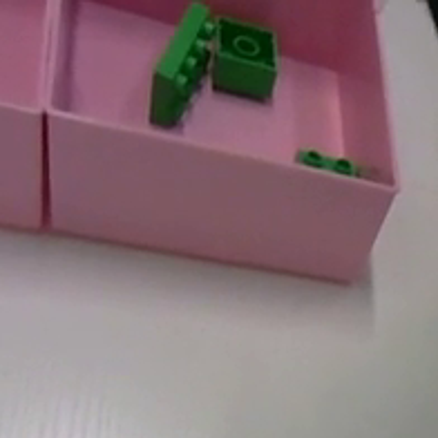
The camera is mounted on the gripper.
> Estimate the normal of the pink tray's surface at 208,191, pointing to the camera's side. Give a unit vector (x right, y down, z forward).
[-0.03, 0.73, -0.68]
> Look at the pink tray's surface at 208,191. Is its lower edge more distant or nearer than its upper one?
More distant
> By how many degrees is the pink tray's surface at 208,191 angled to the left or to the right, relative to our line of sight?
3 deg left
